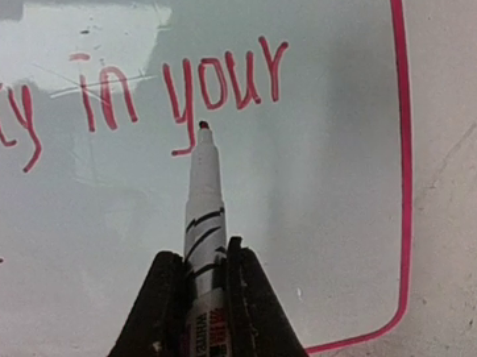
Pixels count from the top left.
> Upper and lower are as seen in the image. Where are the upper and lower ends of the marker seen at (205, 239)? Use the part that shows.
(205, 121) and (205, 356)
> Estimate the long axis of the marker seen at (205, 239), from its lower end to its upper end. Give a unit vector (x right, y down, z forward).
(-0.06, -0.64, 0.77)
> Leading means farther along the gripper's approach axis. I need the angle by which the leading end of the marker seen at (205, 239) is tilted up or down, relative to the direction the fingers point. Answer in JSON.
{"direction": "down", "degrees": 4}
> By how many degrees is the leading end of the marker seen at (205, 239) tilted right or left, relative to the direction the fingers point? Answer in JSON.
{"direction": "none", "degrees": 0}
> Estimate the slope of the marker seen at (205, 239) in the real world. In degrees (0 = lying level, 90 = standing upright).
24°
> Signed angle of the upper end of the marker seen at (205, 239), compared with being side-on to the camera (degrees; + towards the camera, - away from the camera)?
-46
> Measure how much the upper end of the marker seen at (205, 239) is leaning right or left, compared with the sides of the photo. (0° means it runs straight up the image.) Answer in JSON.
{"direction": "none", "degrees": 0}
